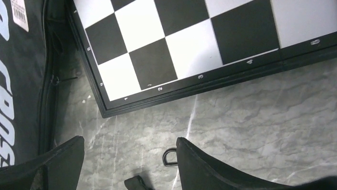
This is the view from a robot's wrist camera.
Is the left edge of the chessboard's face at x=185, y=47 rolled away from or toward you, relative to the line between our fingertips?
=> Away from me.
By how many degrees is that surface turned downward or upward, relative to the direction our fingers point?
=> 31° upward.
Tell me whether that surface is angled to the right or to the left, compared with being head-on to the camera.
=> To the left.
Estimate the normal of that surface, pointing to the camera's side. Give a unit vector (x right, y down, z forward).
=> (-0.27, 0.22, -0.94)
